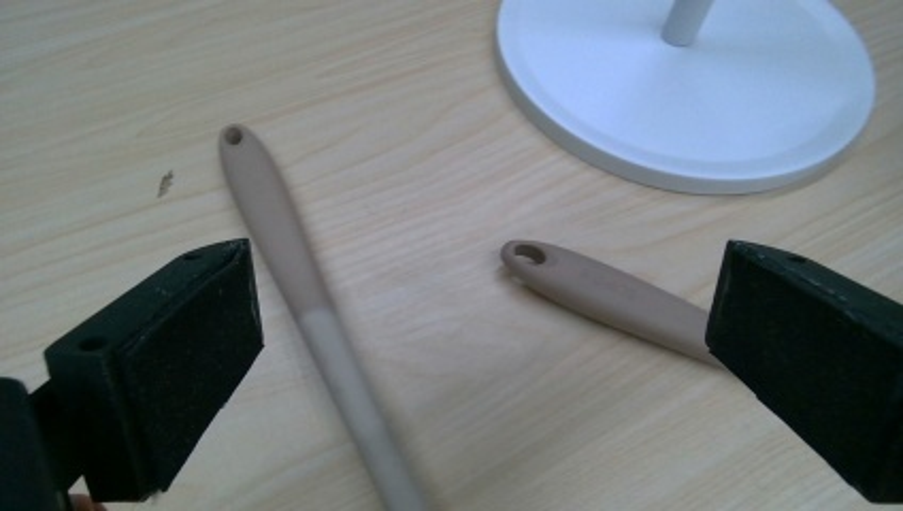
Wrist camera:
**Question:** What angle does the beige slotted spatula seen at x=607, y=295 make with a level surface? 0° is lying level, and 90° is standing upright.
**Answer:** 1°

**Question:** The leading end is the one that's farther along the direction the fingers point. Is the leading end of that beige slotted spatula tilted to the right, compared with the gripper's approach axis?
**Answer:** no

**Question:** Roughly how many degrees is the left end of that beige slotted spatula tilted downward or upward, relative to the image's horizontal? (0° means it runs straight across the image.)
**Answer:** 24° upward

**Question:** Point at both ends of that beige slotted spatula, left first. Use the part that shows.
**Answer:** x=501, y=247 and x=731, y=351

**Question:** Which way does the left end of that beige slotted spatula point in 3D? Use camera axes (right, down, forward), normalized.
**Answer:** (-0.89, -0.41, 0.18)

